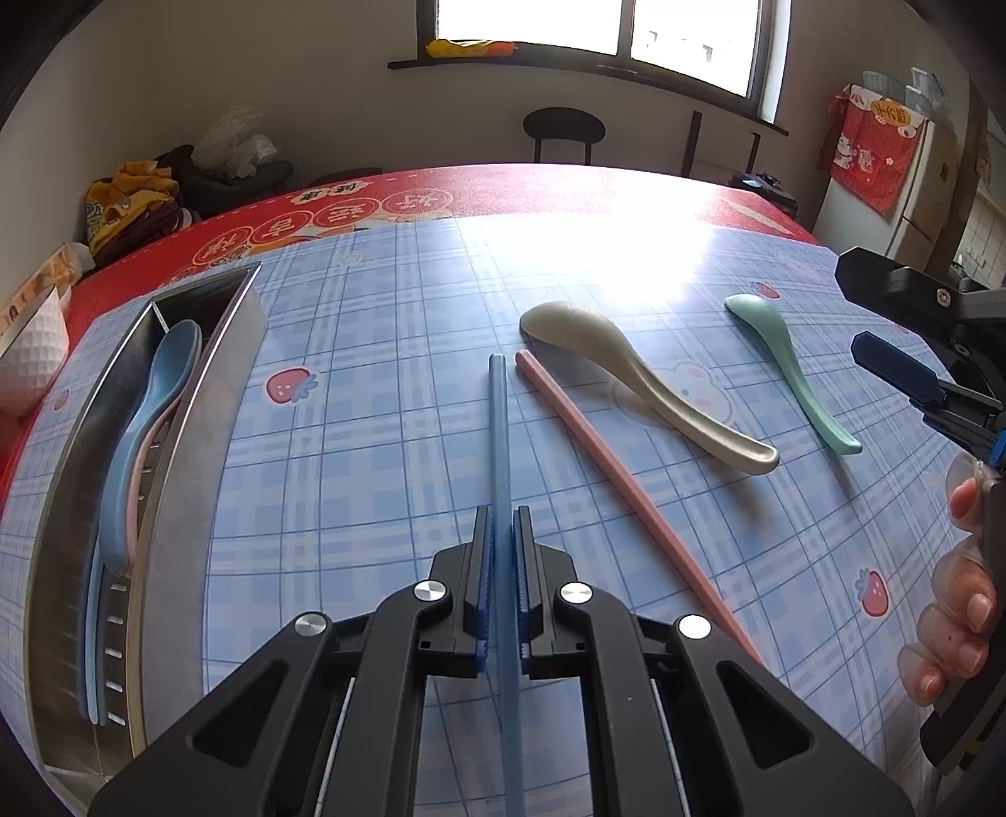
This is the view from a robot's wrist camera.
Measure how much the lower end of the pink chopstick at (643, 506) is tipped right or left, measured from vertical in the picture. 37 degrees right
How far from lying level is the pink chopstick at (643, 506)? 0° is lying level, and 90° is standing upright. 1 degree
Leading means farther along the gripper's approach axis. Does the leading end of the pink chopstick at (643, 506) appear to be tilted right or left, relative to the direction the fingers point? Left
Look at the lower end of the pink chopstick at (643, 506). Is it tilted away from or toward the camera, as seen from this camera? Toward the camera
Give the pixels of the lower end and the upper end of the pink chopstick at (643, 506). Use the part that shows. (756, 665) and (518, 351)
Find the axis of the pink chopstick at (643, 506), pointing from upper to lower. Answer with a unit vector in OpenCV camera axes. x=0.48, y=0.68, z=-0.56
